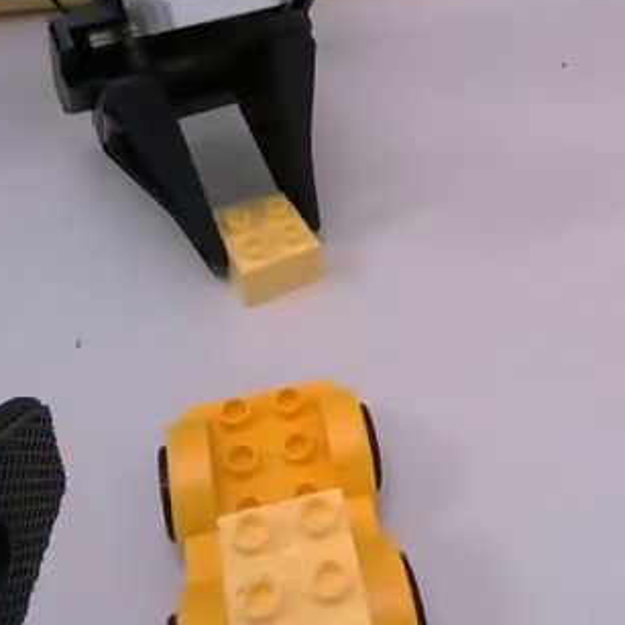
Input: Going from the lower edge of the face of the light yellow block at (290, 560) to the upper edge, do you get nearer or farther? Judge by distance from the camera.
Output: farther
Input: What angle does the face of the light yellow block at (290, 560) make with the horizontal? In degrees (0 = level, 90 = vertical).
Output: 1 degree
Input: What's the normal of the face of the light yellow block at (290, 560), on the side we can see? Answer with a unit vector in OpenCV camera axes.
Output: (-0.05, -0.65, -0.76)
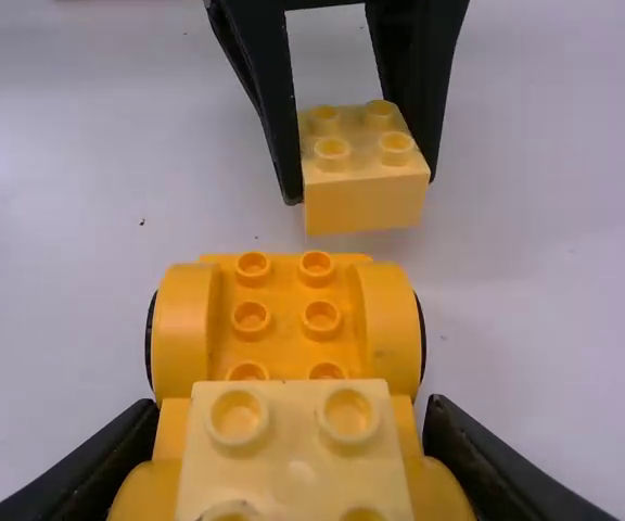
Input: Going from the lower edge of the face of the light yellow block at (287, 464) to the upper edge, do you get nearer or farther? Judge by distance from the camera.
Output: farther
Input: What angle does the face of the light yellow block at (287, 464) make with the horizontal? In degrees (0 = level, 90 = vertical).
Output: 3 degrees
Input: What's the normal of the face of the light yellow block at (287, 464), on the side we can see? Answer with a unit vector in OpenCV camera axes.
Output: (0.03, -0.68, -0.74)
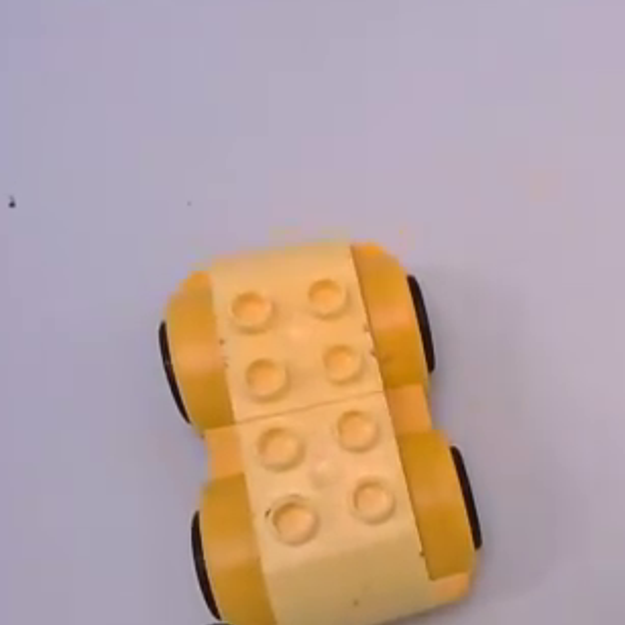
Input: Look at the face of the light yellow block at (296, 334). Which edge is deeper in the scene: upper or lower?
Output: the upper edge
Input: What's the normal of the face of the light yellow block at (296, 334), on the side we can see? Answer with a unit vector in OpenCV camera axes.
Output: (-0.13, -0.41, -0.90)
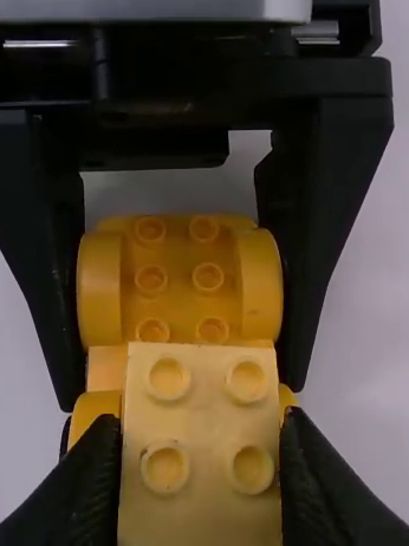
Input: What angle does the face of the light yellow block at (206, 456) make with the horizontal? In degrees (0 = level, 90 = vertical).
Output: 9 degrees
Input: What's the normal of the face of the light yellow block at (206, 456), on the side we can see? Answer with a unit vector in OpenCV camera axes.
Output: (0.11, -0.35, -0.93)
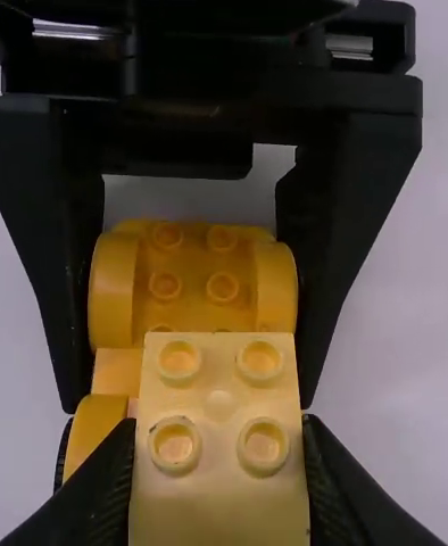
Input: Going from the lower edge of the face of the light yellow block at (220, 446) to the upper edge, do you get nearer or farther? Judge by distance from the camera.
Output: farther
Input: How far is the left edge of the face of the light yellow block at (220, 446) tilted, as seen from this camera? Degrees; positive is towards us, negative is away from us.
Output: 4
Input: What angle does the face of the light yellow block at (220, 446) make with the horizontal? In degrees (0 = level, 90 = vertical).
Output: 2 degrees
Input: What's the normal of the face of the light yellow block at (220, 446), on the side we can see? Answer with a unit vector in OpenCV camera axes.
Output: (0.07, -0.52, -0.85)
